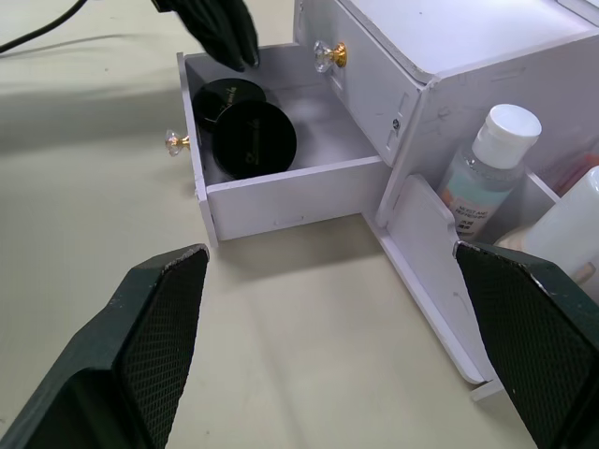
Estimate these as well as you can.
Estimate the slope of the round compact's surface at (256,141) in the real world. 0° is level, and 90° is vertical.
43°
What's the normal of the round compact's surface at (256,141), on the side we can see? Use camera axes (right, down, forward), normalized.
[0.10, 0.10, -0.99]
